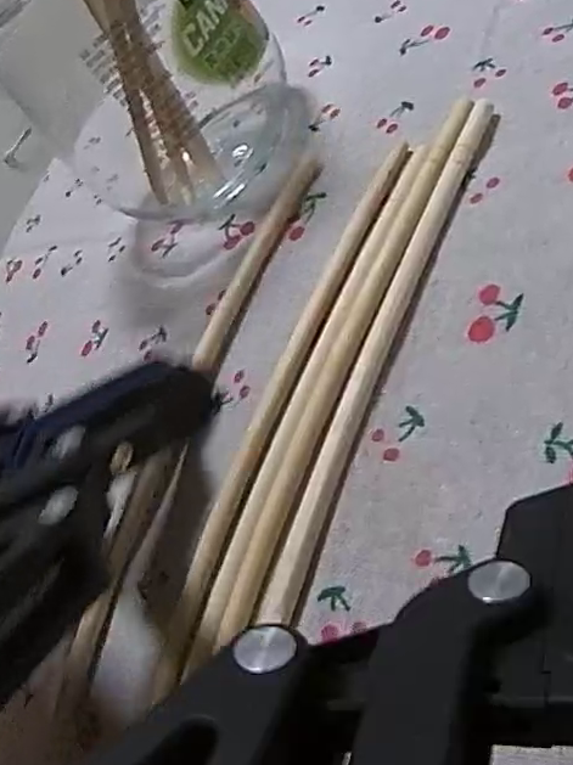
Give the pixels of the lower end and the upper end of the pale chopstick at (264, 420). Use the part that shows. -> (156, 702) and (404, 145)
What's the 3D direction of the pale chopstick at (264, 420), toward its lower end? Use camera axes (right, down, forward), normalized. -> x=-0.44, y=0.88, z=-0.19
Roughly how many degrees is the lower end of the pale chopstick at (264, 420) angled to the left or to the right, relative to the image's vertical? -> To the left by 24°.
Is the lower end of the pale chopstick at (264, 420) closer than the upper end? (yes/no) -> Yes.
